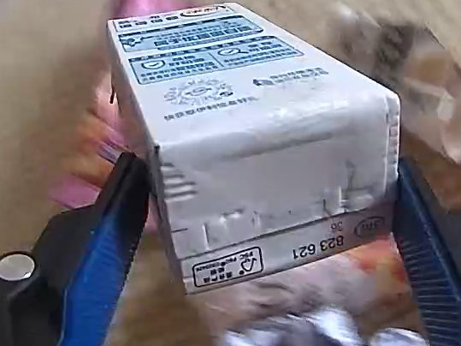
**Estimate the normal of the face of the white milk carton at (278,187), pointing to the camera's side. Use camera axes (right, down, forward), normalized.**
x=0.21, y=0.49, z=-0.85

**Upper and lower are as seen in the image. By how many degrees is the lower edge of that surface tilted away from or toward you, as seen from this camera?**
32° away from me

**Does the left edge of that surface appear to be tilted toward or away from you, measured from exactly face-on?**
Toward me

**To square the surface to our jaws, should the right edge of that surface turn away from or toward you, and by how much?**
Turn it 16° toward me

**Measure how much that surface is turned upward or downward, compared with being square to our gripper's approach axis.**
1° downward

